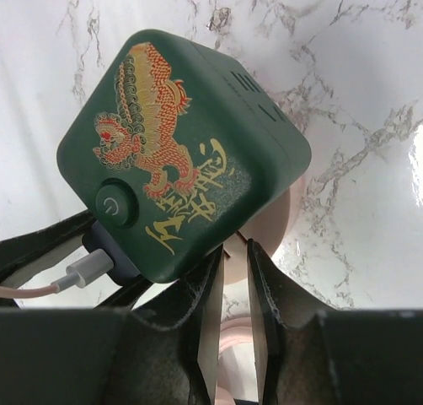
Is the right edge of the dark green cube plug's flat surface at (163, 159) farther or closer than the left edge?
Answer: Closer.
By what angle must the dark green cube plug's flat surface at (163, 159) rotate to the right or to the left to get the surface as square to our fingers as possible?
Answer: Turn it to the right by 25 degrees.
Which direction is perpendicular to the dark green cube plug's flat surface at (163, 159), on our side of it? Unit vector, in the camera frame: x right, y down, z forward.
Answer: x=-0.43, y=0.24, z=-0.87
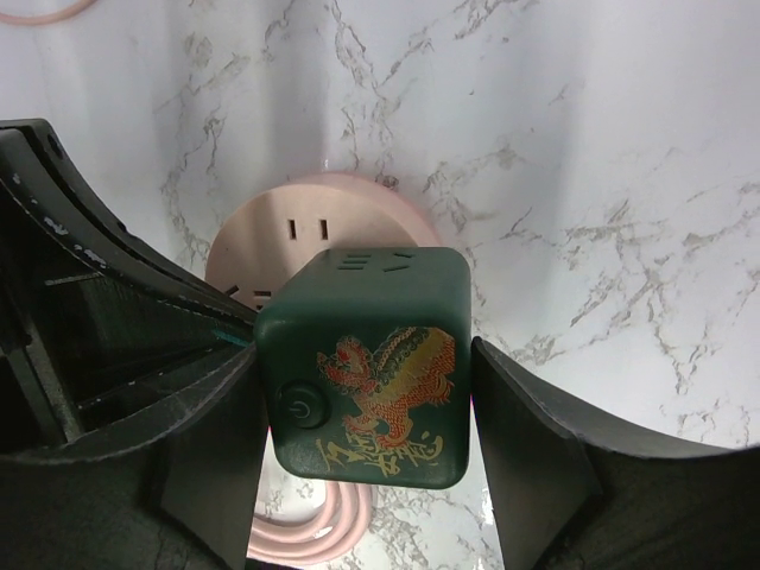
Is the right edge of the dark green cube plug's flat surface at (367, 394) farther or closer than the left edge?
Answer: Closer.
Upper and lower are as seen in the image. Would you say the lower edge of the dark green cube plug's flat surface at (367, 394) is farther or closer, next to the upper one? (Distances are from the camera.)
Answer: Farther.
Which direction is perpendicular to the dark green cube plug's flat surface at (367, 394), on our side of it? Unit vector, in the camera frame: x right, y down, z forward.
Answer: x=-0.16, y=0.34, z=-0.93
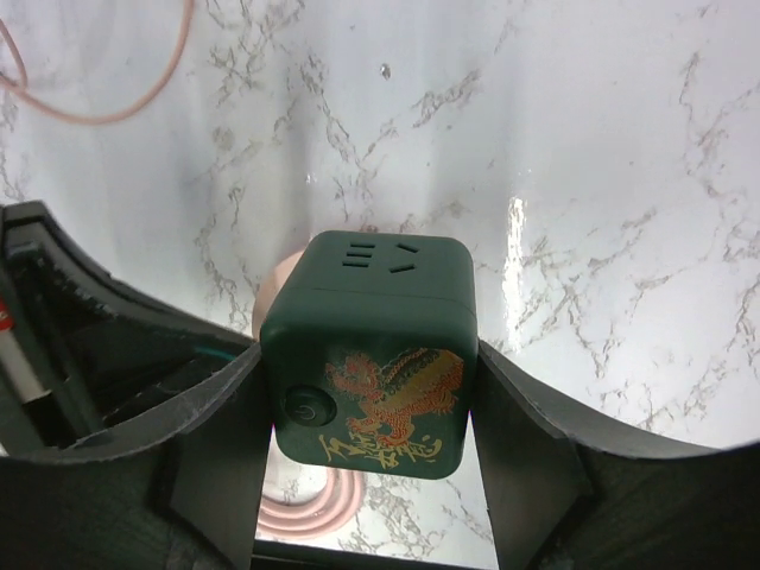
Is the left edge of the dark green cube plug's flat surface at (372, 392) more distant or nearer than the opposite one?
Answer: More distant.
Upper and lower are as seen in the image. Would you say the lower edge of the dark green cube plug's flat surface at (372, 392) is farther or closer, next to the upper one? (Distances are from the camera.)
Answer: Farther.
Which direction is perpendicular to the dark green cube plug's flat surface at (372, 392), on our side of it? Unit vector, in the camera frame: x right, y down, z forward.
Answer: x=-0.14, y=0.43, z=-0.89
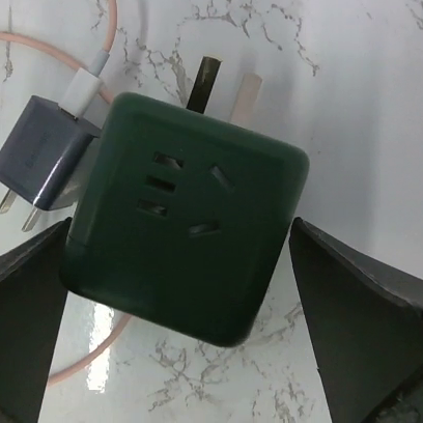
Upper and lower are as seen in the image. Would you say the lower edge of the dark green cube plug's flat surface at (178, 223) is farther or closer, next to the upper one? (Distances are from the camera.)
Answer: Farther.
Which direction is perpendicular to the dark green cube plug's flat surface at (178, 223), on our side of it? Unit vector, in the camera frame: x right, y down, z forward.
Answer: x=-0.02, y=0.14, z=-0.99
